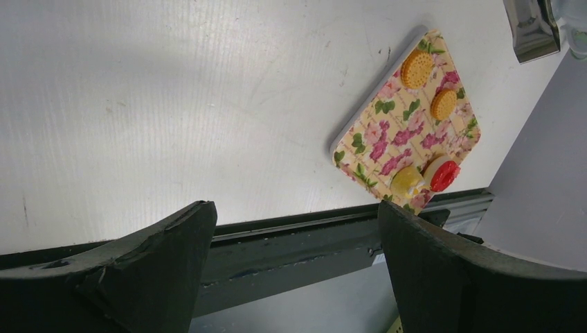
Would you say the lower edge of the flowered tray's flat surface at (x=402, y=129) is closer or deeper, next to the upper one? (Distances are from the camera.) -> Deeper
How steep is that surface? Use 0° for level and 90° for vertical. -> 0°
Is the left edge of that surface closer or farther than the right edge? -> Closer
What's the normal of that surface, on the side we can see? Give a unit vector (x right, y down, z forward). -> x=0.48, y=0.47, z=-0.74
